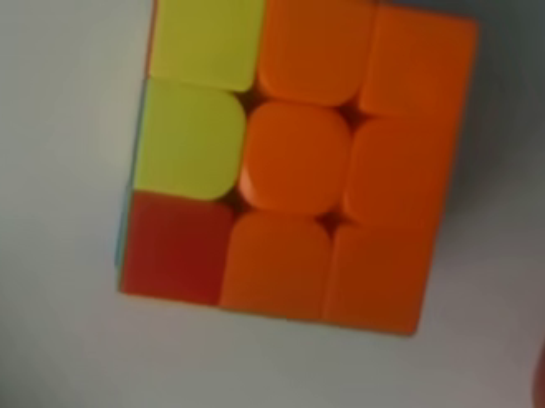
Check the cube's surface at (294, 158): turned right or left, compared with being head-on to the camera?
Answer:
right
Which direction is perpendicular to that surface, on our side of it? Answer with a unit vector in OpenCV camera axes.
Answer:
[0.12, 0.02, -0.99]
